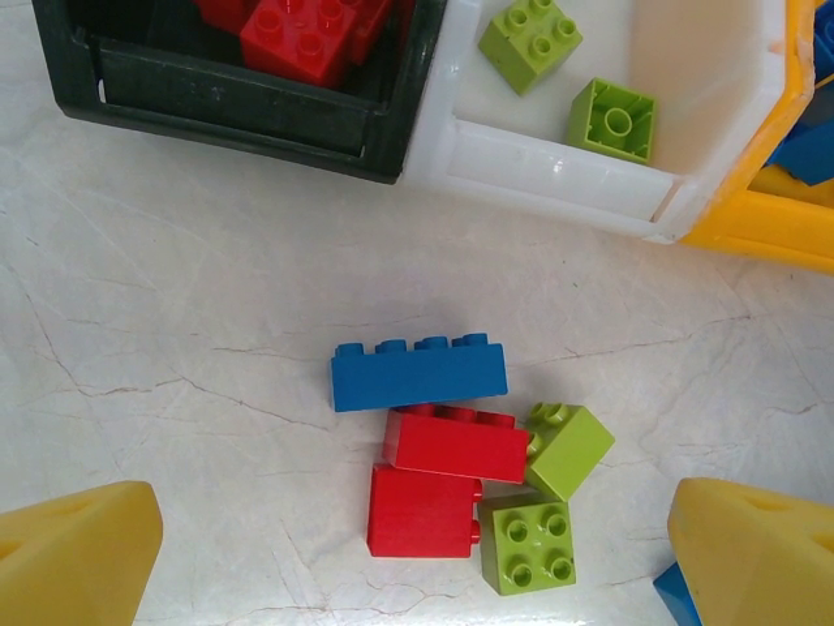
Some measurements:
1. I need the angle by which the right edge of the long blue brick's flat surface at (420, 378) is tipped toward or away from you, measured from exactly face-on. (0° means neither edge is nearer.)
away by 12 degrees
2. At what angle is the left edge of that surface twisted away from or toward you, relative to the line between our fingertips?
toward by 11 degrees
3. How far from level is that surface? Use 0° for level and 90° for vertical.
1 degree
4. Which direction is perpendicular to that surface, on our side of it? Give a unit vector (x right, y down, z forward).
x=0.21, y=-0.15, z=-0.97
